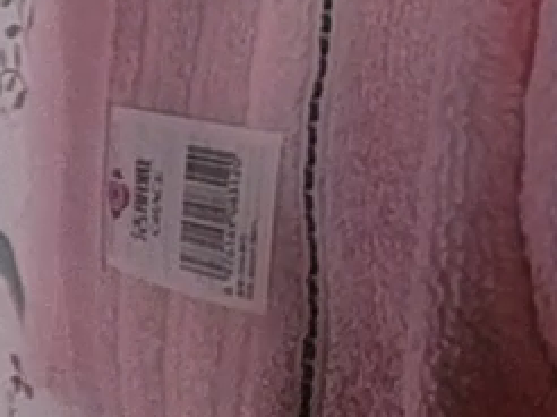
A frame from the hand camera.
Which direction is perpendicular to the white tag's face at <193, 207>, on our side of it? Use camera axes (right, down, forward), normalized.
(-0.61, 0.08, -0.79)
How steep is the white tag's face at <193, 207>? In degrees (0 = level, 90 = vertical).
2 degrees
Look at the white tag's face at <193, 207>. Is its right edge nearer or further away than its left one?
nearer
